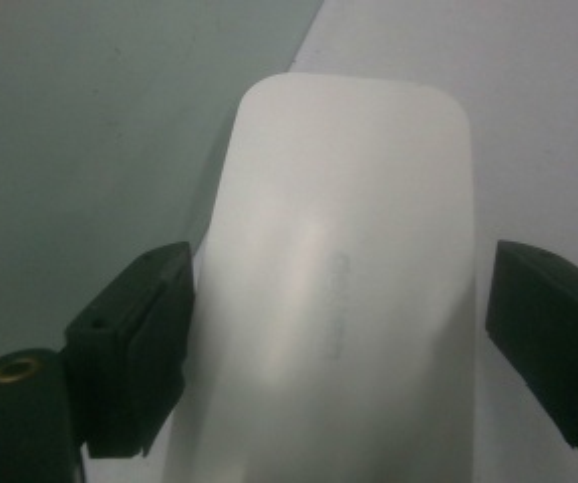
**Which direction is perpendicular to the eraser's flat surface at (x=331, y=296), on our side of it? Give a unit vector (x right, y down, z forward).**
[-0.02, -0.27, -0.96]

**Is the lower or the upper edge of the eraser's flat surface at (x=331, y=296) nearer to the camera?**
The lower edge.

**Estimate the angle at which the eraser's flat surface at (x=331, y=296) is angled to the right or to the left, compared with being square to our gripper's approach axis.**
0°.

